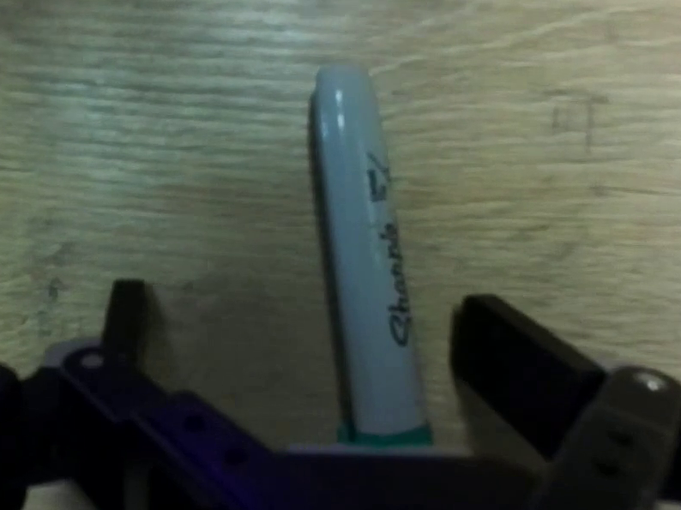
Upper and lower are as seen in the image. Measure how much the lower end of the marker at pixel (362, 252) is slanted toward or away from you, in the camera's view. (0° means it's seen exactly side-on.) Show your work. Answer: Ends: lower (384, 445); upper (340, 63)
Axis, upper to lower (right, down, forward): x=0.11, y=0.99, z=-0.03
Result: 2° toward me
